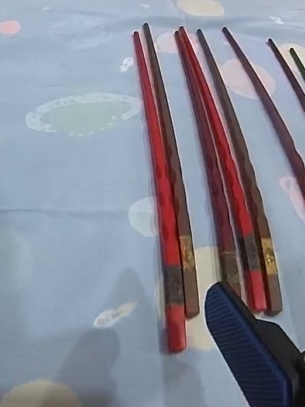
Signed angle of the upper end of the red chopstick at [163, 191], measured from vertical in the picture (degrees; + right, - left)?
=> -8
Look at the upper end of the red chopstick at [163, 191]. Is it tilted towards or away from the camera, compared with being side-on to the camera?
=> away from the camera
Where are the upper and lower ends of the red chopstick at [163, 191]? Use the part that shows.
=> [135, 31] and [177, 352]
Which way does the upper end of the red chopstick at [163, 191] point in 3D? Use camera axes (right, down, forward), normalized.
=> [-0.09, -0.84, 0.53]
